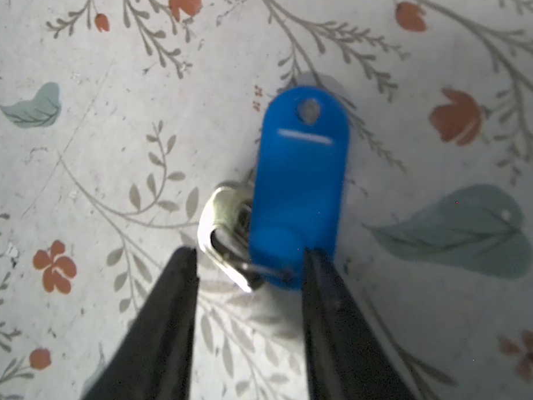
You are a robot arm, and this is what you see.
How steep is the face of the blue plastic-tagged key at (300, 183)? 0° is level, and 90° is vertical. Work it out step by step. Normal (right, down, forward): x=-0.21, y=0.27, z=-0.94
Up: x=-0.29, y=0.29, z=-0.91
Result: 5°
